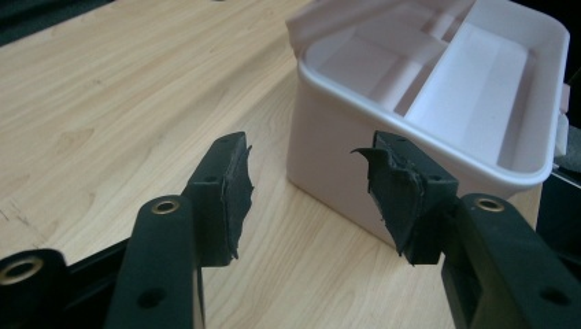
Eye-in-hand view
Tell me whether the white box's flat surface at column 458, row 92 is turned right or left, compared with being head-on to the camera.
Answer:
Right.
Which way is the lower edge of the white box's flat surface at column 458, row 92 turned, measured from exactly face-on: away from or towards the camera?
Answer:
Towards.
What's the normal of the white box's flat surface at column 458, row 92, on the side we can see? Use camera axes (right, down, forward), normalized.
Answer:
x=0.14, y=-0.57, z=-0.81
